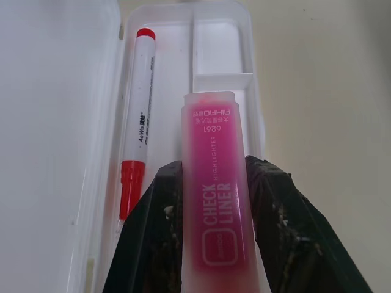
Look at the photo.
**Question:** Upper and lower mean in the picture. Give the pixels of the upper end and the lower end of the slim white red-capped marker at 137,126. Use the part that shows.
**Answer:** 147,28 and 128,220

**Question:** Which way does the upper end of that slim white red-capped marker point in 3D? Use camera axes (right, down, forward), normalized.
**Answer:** (0.01, -0.95, 0.31)

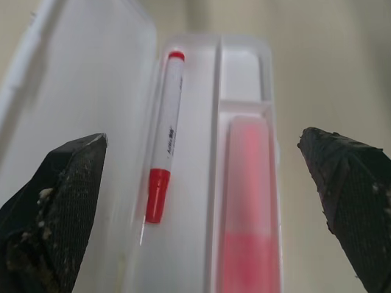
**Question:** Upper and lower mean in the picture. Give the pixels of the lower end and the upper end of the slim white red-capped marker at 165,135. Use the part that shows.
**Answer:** 151,223 and 178,51

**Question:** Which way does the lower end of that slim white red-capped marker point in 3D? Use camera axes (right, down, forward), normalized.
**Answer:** (-0.10, 0.93, -0.34)

